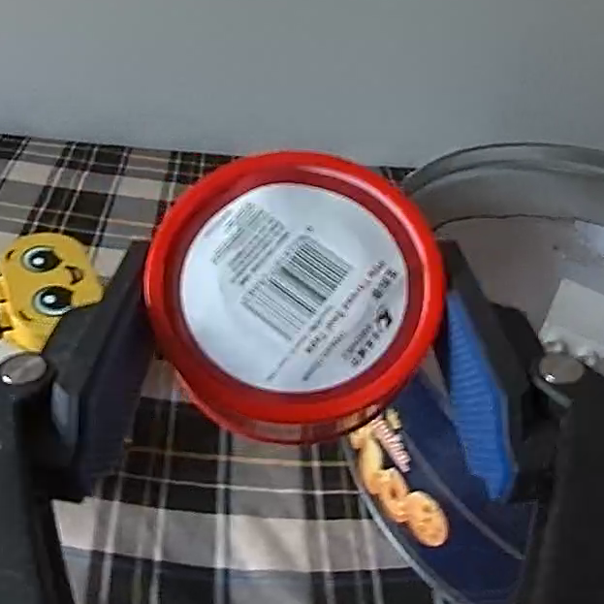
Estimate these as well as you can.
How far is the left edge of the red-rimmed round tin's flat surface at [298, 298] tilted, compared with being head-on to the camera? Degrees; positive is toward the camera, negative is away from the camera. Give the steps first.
Normal (right, down, forward): (0.03, -0.29, -0.96)
Result: 1
